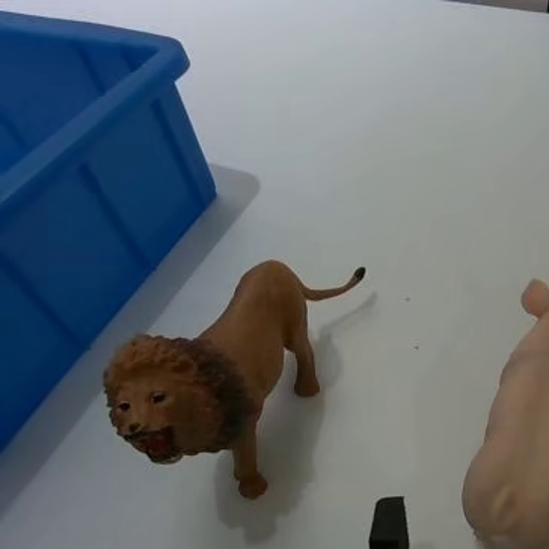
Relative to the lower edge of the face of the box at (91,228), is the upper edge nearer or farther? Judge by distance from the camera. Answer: nearer
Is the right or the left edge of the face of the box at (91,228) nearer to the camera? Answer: the left edge
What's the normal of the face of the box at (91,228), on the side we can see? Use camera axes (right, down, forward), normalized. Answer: [0.88, 0.23, -0.42]
